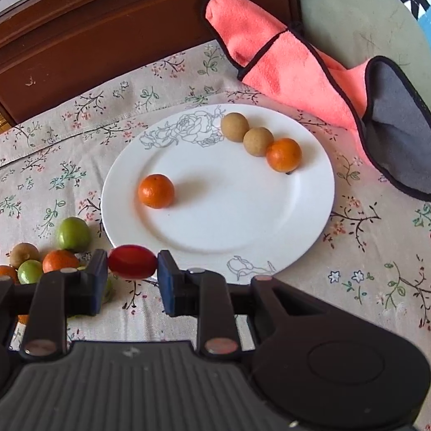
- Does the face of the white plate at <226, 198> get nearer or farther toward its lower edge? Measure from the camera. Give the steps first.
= Normal (right, down, forward): (-0.14, -0.57, -0.81)
Result: Nearer.
